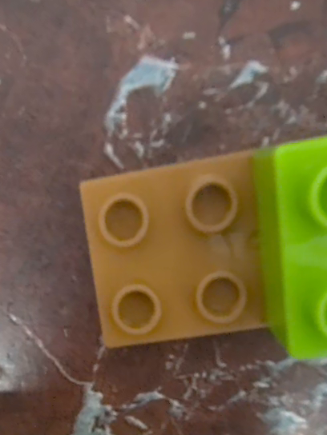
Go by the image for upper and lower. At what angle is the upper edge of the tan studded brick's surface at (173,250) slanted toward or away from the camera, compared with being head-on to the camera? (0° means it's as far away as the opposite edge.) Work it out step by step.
Normal (right, down, forward): [0.00, 0.04, -1.00]
Result: 6° toward.
